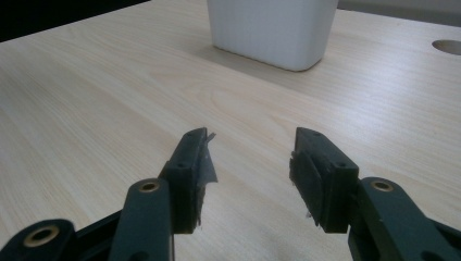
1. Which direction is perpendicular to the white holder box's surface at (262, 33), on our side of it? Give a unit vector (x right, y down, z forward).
[-0.62, 0.58, -0.53]
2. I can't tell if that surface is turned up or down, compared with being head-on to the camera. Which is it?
down
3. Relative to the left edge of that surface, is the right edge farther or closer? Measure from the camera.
closer
